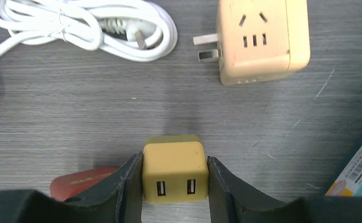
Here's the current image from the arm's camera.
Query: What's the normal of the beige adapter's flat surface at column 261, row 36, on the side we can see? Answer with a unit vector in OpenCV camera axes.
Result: [-0.11, -0.02, -0.99]
